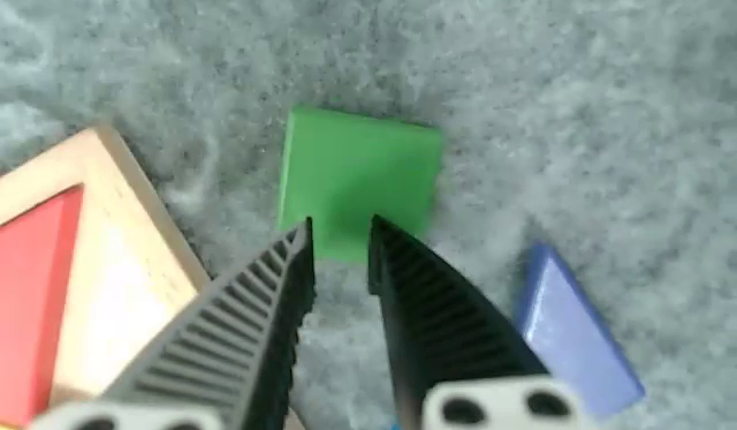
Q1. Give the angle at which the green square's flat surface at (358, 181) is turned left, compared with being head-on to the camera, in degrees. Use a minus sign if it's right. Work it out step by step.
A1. Normal (right, down, forward): (-0.02, 0.33, -0.94)
Result: 2

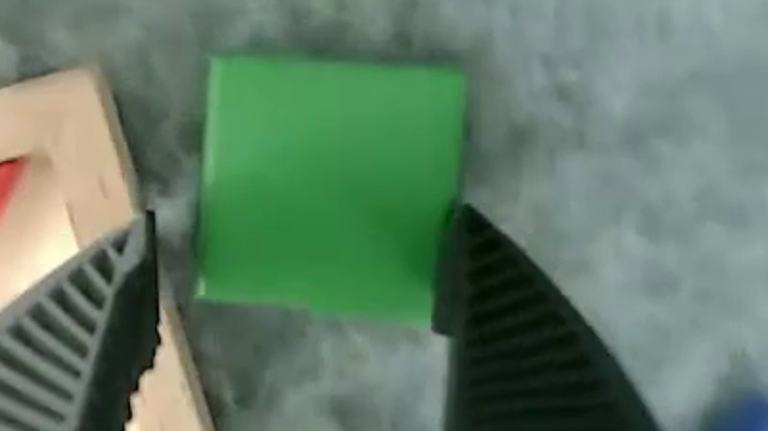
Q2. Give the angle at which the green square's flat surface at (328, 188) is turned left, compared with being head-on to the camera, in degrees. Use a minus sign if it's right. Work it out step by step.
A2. Normal (right, down, forward): (0.12, 0.13, -0.98)
Result: -3

